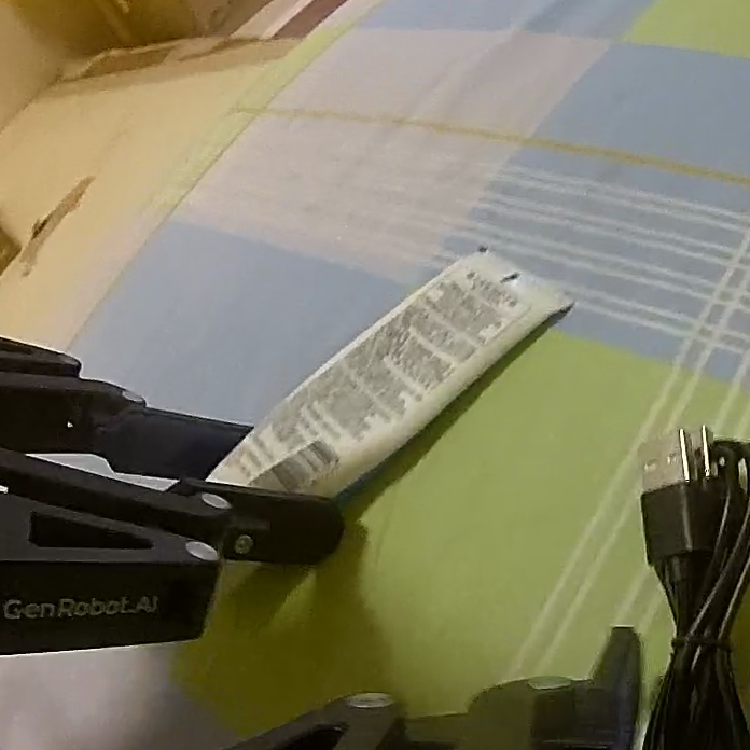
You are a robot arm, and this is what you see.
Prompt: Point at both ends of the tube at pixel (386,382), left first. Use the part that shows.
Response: (237,511) and (542,261)

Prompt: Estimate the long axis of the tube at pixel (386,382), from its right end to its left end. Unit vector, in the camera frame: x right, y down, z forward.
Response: [-0.76, 0.60, -0.24]

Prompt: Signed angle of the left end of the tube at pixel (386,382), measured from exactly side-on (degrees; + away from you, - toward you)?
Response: -15

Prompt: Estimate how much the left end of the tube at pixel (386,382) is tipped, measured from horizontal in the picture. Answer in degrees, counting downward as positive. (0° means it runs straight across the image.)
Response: 39

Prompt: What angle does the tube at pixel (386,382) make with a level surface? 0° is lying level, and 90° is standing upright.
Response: 10 degrees

